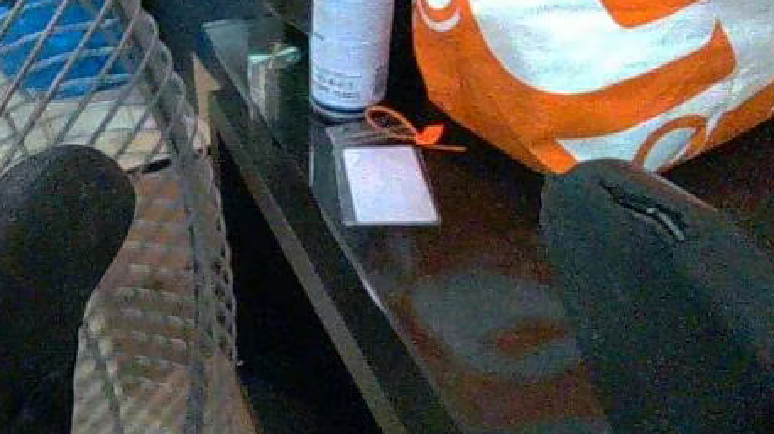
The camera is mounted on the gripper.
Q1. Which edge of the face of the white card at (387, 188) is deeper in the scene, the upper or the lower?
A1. Upper

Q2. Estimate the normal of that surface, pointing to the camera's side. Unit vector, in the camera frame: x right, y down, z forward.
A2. [0.08, -0.72, -0.69]

